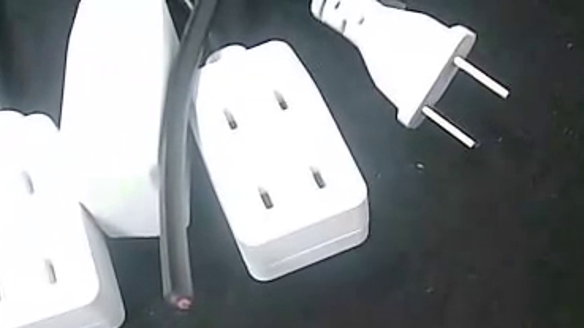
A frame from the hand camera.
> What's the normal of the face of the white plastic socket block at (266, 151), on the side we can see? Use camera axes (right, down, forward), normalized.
[-0.07, -0.51, -0.86]
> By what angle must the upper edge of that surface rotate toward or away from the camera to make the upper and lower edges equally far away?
Turn it toward the camera by 32 deg
